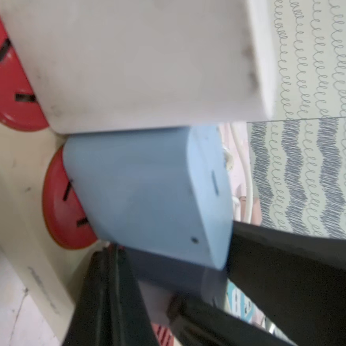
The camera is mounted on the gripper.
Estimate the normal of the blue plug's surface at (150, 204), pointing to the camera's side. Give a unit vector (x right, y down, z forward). x=-0.29, y=0.61, z=-0.74
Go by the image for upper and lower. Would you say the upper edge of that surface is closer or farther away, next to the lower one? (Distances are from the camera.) Closer.
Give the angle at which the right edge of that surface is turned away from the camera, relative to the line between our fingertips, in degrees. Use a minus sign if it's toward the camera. -28
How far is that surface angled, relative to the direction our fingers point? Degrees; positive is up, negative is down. -5
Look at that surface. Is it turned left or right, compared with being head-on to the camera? Left.
